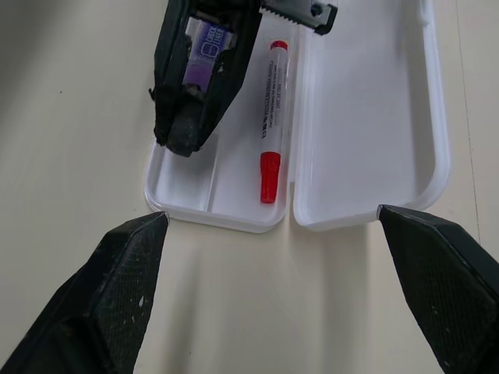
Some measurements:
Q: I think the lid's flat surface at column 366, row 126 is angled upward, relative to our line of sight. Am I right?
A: Yes.
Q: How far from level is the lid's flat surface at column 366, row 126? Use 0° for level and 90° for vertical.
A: 75°.
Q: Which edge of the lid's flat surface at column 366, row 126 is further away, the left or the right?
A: Left.
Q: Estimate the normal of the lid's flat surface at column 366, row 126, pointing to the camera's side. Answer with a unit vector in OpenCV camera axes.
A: [-0.87, -0.28, -0.40]
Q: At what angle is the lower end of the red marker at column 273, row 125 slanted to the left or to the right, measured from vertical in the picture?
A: Left by 4°.
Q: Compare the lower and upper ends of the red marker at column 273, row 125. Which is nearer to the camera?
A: Lower.
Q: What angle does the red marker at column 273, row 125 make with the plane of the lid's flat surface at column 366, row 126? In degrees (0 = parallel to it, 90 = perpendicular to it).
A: 3°.
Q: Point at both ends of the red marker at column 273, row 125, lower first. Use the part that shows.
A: column 267, row 203 and column 278, row 40
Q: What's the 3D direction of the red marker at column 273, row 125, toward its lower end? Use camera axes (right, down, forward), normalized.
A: [-0.09, 0.94, -0.34]
